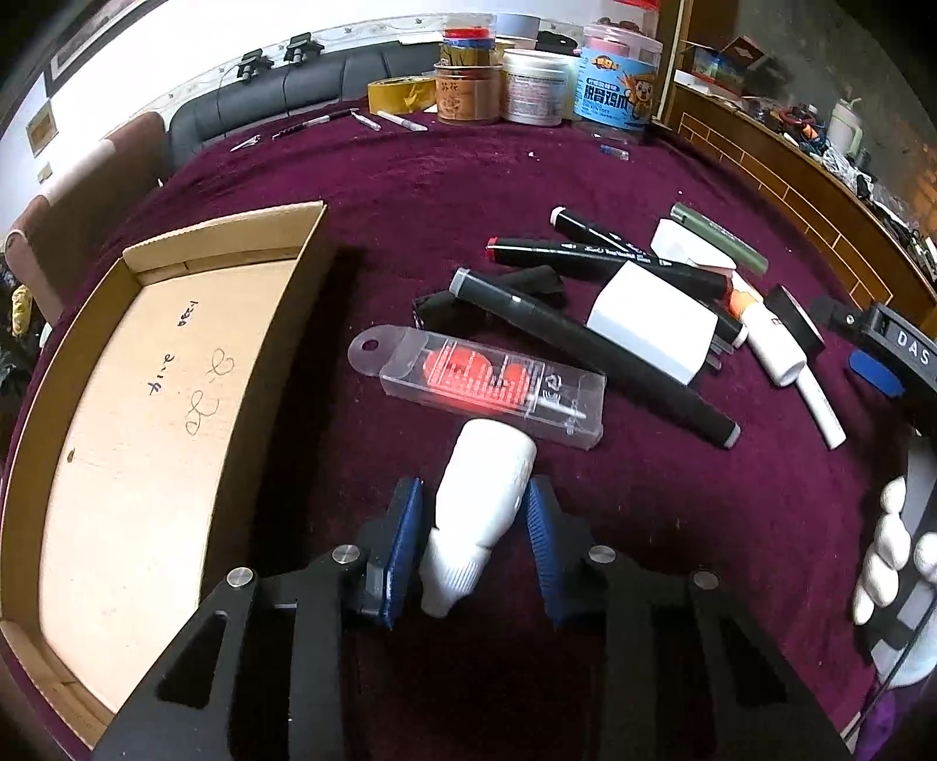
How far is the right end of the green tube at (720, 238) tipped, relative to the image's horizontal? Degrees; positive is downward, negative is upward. 35
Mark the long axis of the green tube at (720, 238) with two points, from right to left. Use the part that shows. (766, 273) and (672, 207)
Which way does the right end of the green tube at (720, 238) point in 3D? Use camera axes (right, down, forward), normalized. [0.74, 0.58, -0.34]
